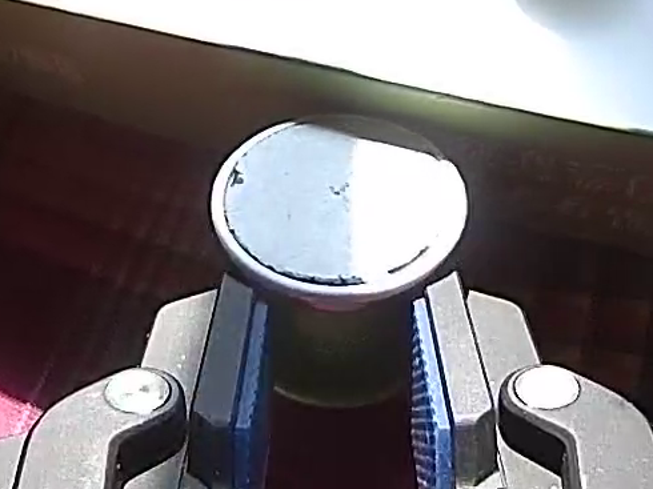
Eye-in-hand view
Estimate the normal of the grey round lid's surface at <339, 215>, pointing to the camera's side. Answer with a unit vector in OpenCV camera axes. (-0.07, -0.56, -0.83)
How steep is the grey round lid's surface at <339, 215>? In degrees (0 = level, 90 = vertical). 8 degrees
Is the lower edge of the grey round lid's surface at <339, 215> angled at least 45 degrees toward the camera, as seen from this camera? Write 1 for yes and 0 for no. 0
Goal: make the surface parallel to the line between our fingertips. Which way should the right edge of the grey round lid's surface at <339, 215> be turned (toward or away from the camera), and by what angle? turn it away from the camera by 4 degrees
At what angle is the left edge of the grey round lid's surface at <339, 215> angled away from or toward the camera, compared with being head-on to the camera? away from the camera by 4 degrees
